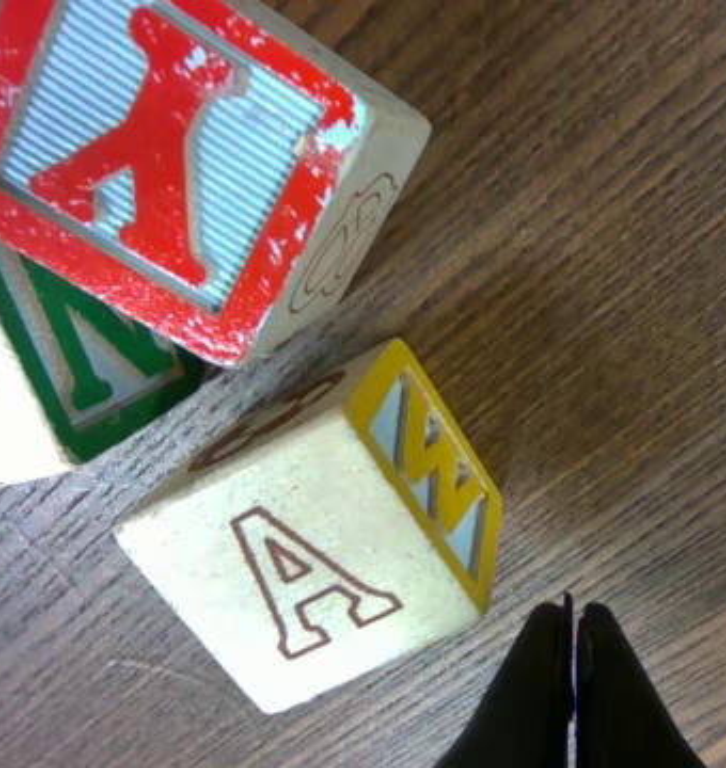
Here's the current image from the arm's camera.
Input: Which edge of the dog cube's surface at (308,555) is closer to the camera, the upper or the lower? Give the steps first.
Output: Normal (right, down, forward): x=-0.29, y=0.29, z=-0.91
Result: The upper edge
